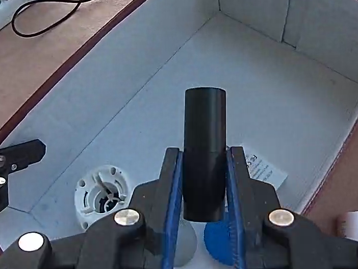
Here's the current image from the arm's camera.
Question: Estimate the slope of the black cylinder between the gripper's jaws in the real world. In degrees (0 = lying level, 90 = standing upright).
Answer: 15 degrees

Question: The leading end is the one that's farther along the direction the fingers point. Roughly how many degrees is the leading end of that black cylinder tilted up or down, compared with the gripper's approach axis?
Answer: up by 57 degrees

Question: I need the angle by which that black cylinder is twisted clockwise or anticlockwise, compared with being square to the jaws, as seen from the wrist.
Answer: clockwise by 3 degrees

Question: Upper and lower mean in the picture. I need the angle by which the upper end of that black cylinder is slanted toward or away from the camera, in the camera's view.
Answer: away by 4 degrees

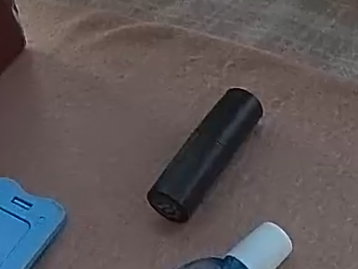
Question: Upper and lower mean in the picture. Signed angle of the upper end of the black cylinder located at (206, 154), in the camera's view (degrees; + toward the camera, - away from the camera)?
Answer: -30

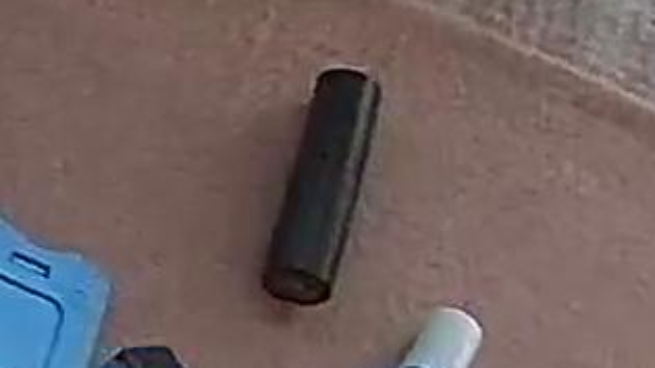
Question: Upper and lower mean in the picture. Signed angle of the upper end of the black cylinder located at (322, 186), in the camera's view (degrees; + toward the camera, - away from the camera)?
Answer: -29

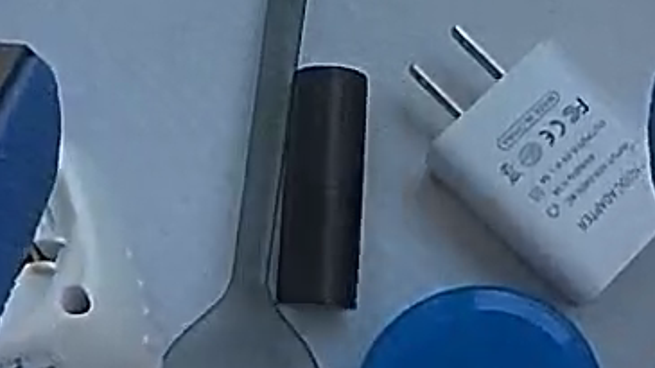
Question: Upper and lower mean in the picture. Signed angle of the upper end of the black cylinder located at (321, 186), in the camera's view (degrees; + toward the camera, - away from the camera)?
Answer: -8

